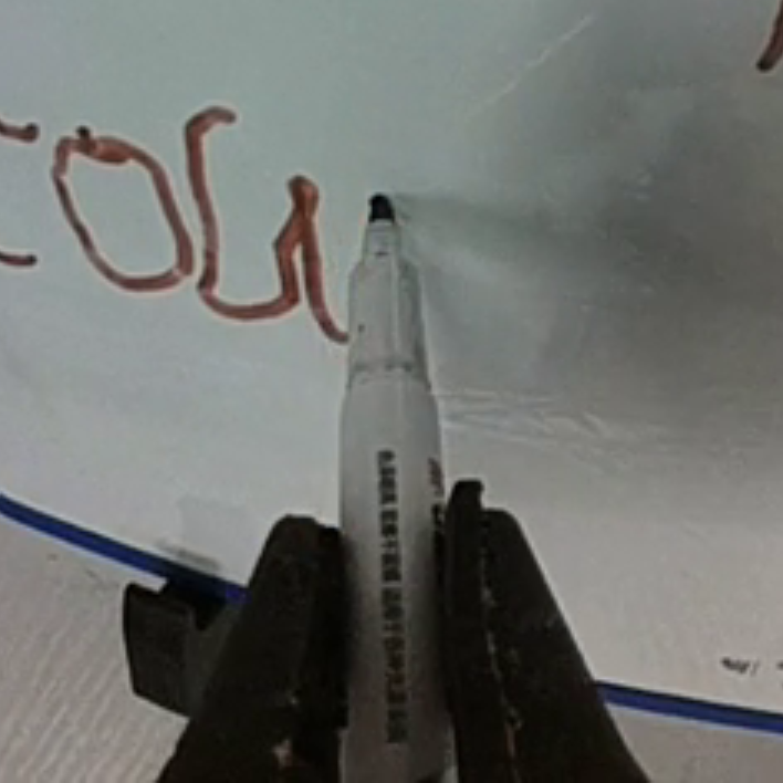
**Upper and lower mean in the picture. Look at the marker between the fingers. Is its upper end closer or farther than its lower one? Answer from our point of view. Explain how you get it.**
Ends: upper (x=384, y=197); lower (x=396, y=782)
Axis, lower to upper (right, down, forward): (-0.02, -0.68, 0.73)
Result: farther

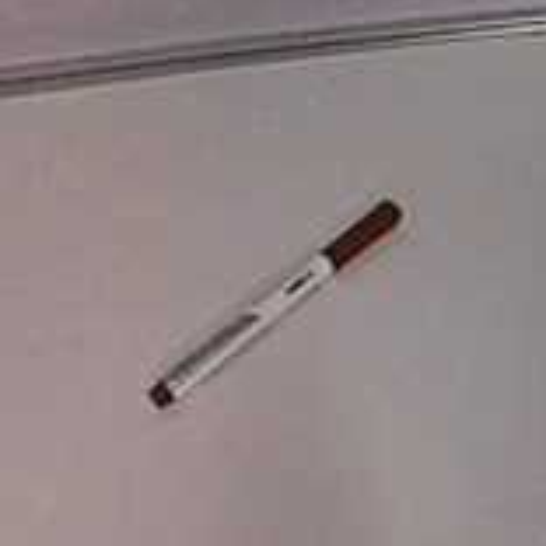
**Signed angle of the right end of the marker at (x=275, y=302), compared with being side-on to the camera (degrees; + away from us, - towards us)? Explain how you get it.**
Ends: right (x=399, y=208); left (x=154, y=401)
Axis, left to right (right, down, forward): (0.79, -0.56, 0.25)
Result: 14

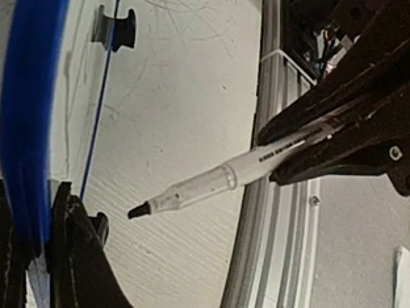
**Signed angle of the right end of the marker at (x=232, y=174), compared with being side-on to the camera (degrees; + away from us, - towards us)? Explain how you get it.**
Ends: right (x=332, y=124); left (x=127, y=215)
Axis, left to right (right, down, forward): (0.86, -0.33, 0.39)
Result: 27

